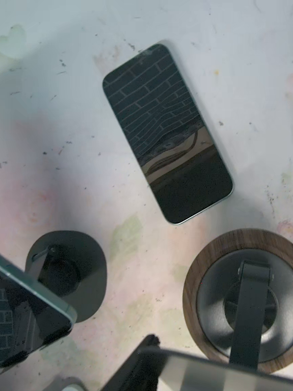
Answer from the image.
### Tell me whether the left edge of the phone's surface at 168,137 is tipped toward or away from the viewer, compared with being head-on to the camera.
away from the viewer

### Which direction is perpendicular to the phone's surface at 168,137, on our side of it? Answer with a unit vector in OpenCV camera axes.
x=-0.43, y=-0.06, z=-0.90

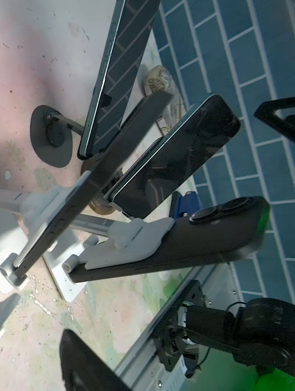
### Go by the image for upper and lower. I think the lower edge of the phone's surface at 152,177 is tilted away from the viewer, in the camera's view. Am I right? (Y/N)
Y

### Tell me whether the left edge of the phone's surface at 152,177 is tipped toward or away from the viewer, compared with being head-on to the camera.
toward the viewer

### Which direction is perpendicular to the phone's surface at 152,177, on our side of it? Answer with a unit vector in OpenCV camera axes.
x=0.61, y=0.43, z=-0.67

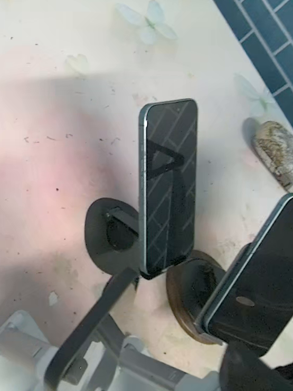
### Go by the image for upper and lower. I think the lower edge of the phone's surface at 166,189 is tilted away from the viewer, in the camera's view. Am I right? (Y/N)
Y

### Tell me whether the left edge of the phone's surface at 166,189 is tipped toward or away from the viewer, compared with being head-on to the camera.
toward the viewer

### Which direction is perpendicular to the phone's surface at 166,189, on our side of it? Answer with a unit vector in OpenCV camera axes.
x=0.73, y=0.22, z=-0.65

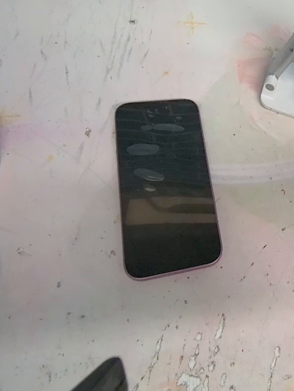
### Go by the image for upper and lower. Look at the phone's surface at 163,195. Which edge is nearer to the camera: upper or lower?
the lower edge

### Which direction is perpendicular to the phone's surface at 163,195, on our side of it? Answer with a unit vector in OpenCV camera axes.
x=-0.13, y=-0.40, z=-0.91

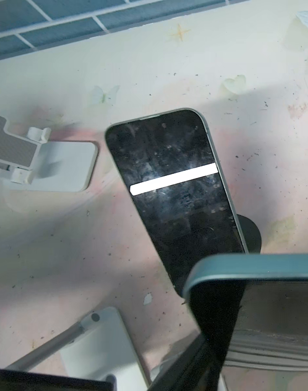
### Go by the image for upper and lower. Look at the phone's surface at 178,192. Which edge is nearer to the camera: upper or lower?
the upper edge

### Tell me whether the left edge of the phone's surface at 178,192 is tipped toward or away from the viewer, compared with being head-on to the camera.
away from the viewer

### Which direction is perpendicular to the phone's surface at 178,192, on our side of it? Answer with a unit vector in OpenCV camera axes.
x=-0.40, y=0.27, z=-0.88

